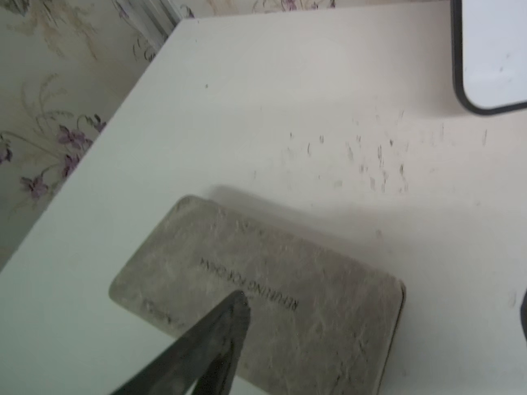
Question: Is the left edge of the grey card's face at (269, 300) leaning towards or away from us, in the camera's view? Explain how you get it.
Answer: Normal (right, down, forward): x=-0.39, y=-0.49, z=-0.78
Result: Away from us.

